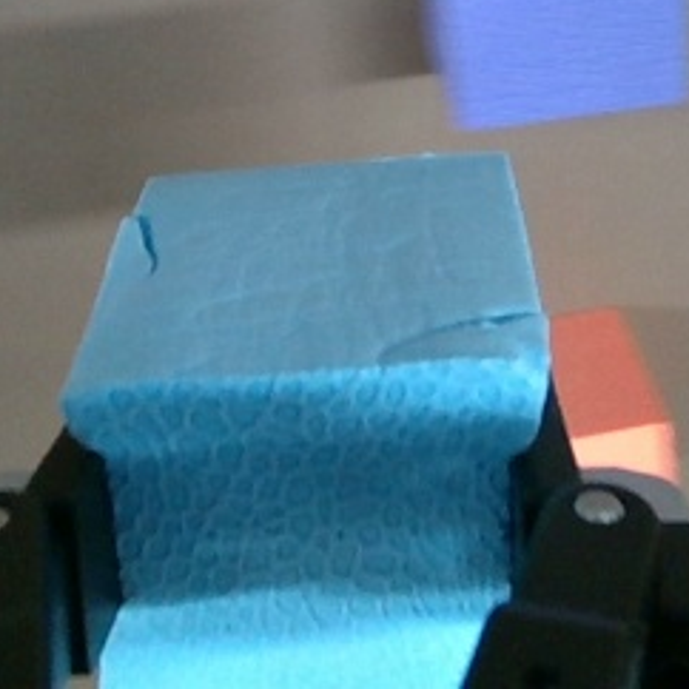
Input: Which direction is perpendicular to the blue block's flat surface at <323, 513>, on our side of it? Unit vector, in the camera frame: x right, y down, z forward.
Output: [-0.07, 0.43, -0.90]
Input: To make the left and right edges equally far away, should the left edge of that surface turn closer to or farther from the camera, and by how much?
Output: Turn it closer to the camera by 6 degrees.
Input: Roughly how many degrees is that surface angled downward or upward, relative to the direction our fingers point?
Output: Downward by 2 degrees.
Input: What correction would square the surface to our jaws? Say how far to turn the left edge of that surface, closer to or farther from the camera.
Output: Turn it closer to the camera by 2 degrees.
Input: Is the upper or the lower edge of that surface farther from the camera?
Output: The lower edge.
